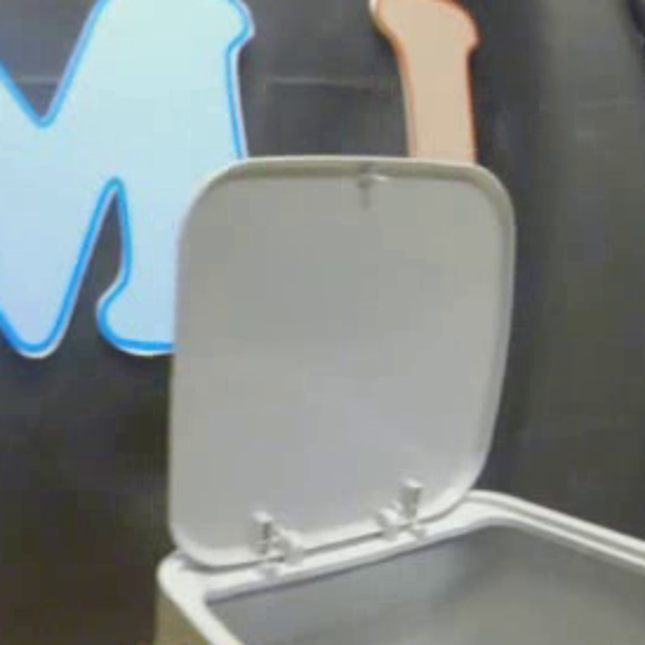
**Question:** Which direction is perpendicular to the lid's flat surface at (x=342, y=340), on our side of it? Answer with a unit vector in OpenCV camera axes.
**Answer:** x=0.61, y=0.16, z=-0.78

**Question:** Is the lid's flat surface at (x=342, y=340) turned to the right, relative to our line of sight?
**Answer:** Yes

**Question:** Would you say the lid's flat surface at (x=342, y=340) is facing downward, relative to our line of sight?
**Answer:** Yes

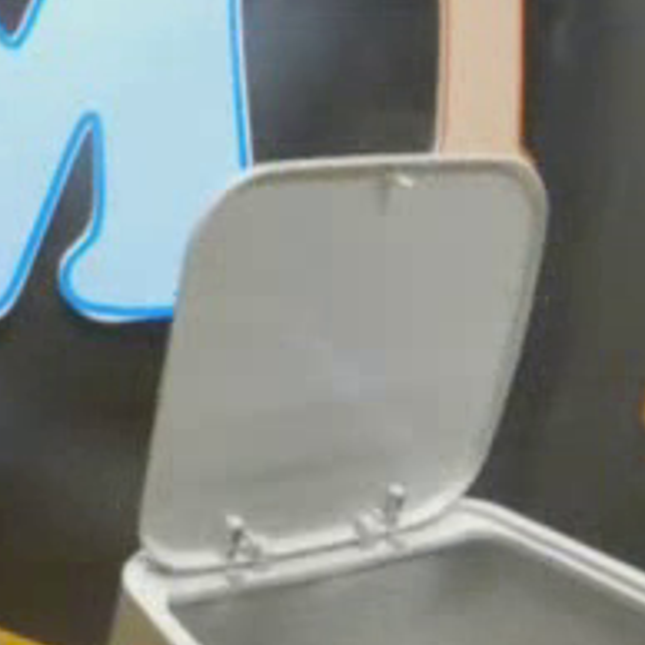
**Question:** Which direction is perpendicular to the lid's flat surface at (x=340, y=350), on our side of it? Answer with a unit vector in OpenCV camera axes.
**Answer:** x=0.59, y=0.34, z=-0.73

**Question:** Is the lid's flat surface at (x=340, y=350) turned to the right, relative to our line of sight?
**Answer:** Yes

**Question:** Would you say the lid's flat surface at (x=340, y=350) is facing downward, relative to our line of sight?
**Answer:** Yes

